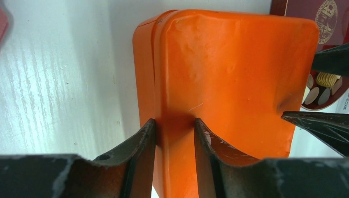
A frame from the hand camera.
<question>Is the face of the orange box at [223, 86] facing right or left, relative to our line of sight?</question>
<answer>right</answer>
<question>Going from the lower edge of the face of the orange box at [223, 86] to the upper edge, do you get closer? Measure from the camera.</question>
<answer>yep</answer>
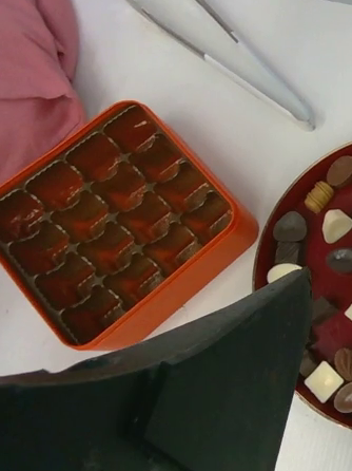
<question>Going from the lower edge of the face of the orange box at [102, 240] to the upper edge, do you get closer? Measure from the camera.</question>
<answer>nope</answer>
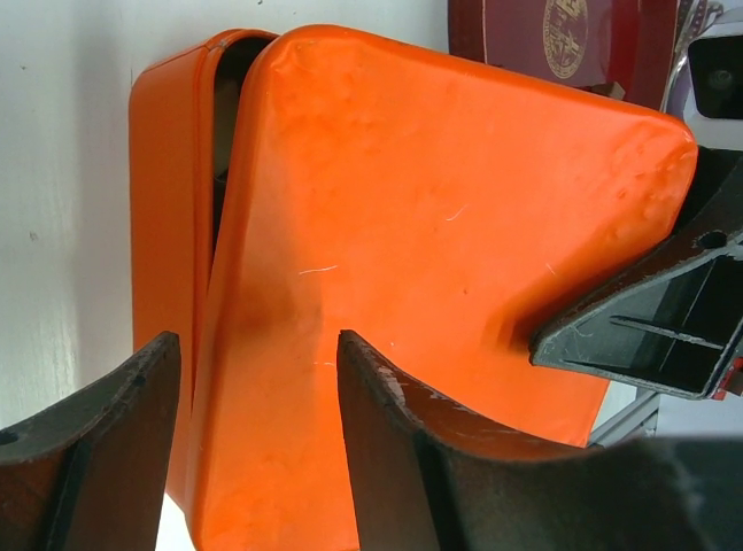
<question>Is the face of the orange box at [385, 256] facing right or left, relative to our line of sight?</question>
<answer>right</answer>
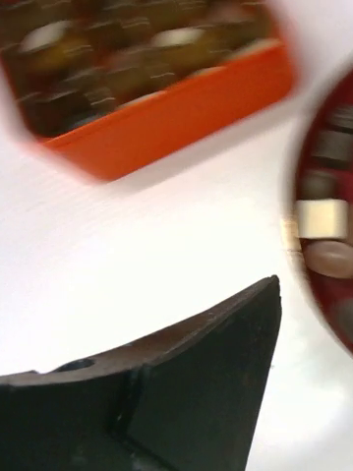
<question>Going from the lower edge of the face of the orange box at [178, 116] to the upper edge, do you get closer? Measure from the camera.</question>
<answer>yep</answer>
